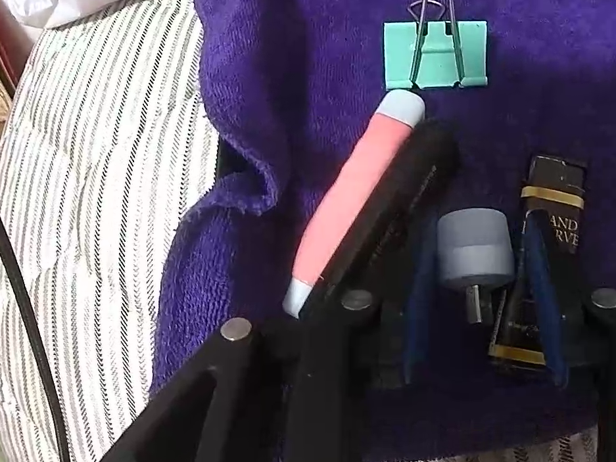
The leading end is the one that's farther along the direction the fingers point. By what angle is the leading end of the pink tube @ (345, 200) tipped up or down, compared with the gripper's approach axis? up by 36°
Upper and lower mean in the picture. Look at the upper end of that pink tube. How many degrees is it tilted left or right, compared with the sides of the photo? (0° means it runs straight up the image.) right by 31°
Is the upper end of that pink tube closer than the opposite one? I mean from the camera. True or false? false
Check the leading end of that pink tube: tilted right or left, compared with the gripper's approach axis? right
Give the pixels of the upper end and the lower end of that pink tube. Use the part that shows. (413, 92) and (283, 310)
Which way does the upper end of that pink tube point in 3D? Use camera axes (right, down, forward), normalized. x=0.52, y=-0.84, z=0.17
